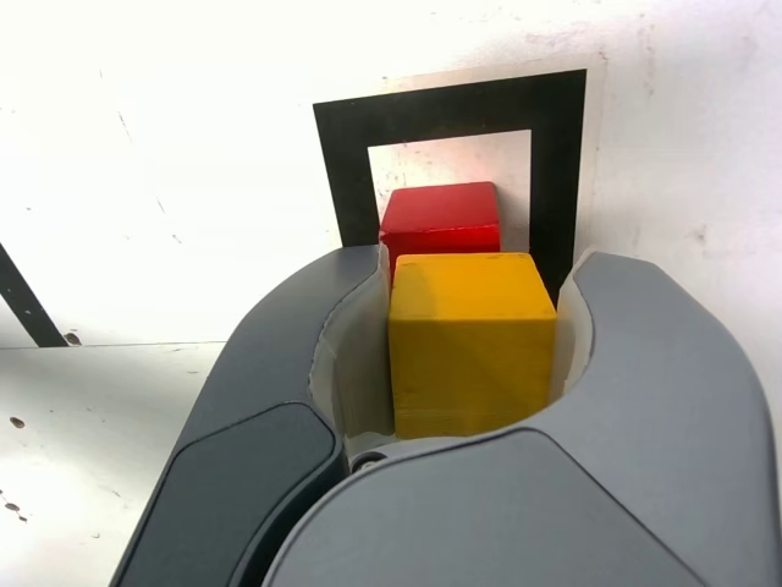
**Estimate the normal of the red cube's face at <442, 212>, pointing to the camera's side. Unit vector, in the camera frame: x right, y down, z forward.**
x=-0.13, y=-0.83, z=-0.54

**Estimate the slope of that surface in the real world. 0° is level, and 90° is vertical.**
90 degrees

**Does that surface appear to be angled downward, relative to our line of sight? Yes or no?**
no

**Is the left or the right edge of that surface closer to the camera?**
right

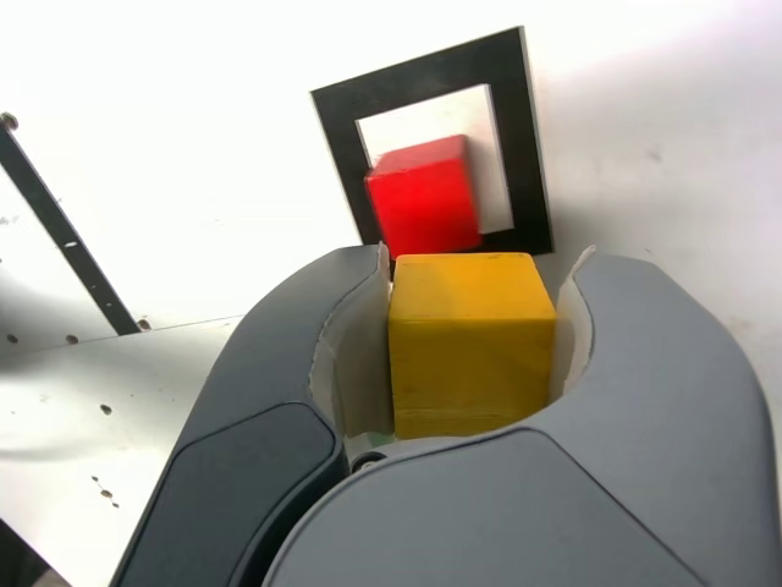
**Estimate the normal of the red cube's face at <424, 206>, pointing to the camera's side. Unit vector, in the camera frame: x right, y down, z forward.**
x=-0.17, y=0.49, z=-0.86

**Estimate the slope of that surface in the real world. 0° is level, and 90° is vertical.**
2 degrees

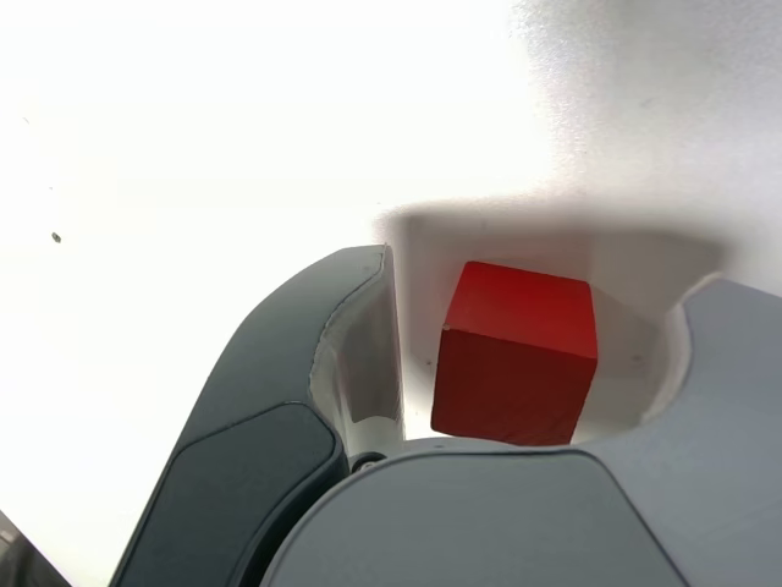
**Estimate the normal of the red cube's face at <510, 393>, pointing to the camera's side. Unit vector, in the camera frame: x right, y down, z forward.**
x=-0.27, y=0.49, z=-0.83

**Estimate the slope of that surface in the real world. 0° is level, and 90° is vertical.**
1 degree

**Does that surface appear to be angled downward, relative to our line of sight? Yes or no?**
yes

